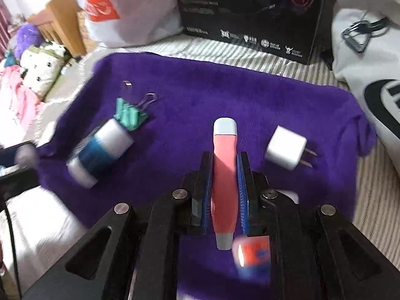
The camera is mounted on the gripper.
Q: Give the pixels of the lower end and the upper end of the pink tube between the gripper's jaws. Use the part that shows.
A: column 224, row 249 and column 226, row 118
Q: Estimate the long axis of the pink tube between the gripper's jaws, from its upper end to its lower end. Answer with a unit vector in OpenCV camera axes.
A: [-0.07, 0.95, -0.32]
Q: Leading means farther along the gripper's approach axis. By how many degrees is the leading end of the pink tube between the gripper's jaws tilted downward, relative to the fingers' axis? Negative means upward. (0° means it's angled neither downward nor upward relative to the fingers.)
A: -44
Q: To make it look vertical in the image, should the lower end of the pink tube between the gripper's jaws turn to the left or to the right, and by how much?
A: Turn it 1 deg right.
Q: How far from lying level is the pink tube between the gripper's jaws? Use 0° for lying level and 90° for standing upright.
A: 4 deg.
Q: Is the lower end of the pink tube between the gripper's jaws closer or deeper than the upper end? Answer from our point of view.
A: Closer.
